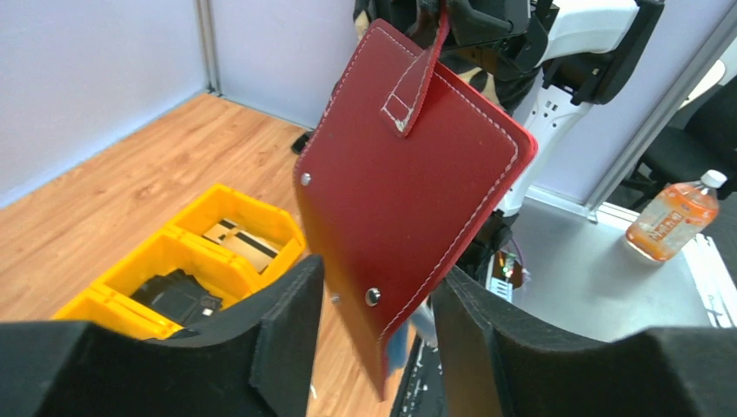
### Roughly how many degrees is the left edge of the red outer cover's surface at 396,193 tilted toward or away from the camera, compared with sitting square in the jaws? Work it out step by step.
Normal (right, down, forward): x=-0.73, y=-0.10, z=-0.68
Line between the fingertips: x=1.00, y=0.02, z=-0.03
Result: 45° away

